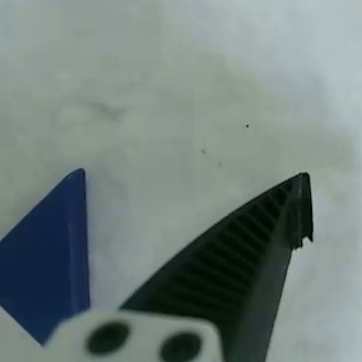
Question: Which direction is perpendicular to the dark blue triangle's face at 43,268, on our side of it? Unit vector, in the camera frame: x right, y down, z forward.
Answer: x=-0.30, y=0.24, z=-0.92

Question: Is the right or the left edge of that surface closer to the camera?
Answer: right

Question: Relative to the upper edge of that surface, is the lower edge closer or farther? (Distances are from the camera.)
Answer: farther

